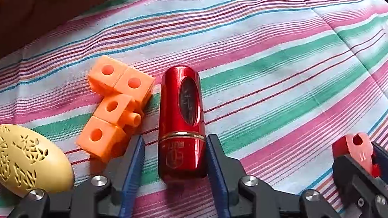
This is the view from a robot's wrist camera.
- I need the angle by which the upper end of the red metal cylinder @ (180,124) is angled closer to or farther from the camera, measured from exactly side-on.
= 26° farther from the camera
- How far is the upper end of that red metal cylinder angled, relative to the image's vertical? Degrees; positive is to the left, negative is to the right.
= 0
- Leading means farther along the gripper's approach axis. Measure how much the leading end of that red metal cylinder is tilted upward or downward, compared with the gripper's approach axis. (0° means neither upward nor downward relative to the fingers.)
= 40° upward
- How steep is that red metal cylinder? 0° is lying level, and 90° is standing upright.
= 1°
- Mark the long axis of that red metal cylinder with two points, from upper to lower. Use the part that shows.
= (180,65) and (180,183)
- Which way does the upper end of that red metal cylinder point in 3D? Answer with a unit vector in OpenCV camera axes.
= x=-0.04, y=-0.88, z=0.47
